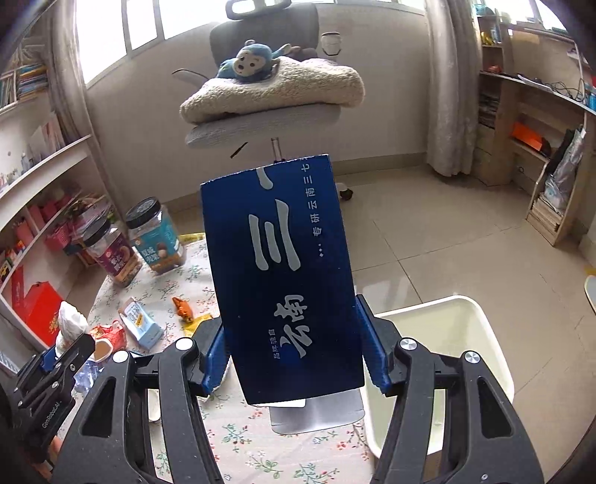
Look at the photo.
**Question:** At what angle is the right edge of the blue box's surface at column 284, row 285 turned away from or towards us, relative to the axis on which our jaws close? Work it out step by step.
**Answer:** Normal (right, down, forward): [0.04, 0.01, -1.00]
Line between the fingertips: [1.00, 0.00, 0.00]
Result: 2° away.

